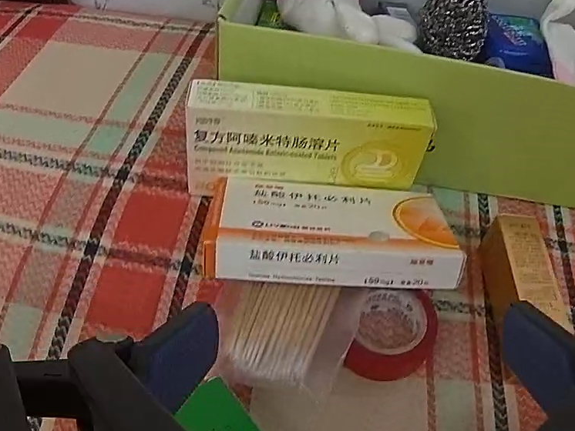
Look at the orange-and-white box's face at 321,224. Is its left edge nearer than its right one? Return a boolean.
true

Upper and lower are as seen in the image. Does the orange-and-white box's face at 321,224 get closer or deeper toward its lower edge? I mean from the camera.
closer

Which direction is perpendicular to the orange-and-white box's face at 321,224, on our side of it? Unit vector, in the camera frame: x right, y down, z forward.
(0.08, -0.87, -0.48)

